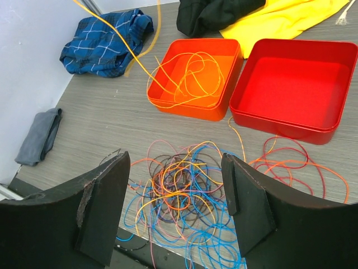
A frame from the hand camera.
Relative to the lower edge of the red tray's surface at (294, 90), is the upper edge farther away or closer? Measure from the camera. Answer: farther away
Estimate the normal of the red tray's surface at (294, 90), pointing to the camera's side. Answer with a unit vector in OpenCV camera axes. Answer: [-0.37, -0.40, -0.84]
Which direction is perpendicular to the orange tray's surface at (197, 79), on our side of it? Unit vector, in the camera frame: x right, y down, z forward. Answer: [-0.37, -0.40, -0.83]
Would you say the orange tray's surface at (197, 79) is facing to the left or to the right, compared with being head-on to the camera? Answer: left
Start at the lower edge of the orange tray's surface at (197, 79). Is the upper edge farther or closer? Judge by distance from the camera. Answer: farther
